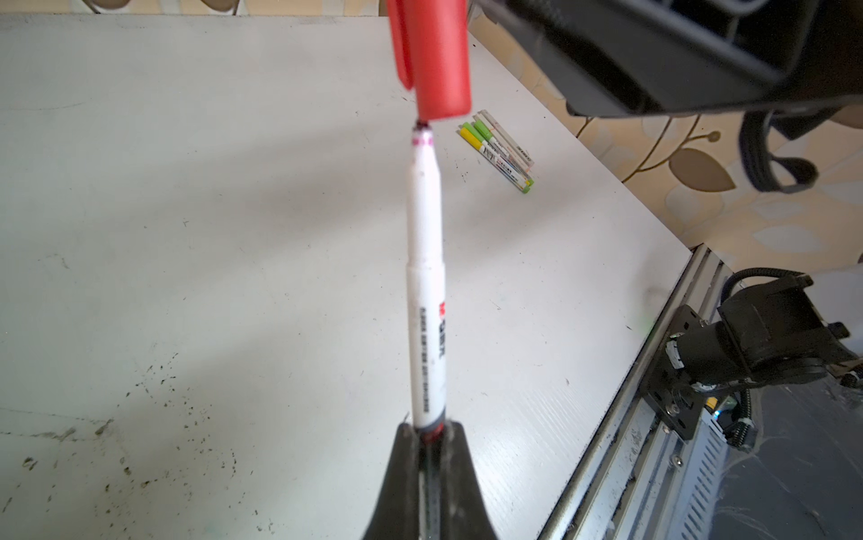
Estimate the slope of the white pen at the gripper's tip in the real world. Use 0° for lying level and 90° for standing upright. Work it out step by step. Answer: Ends: upper x=425, y=121; lower x=428, y=442
Axis, lower to upper (right, down, forward): x=-0.01, y=-0.96, z=-0.26
Up: x=0.32, y=-0.50, z=-0.81
Result: 44 deg
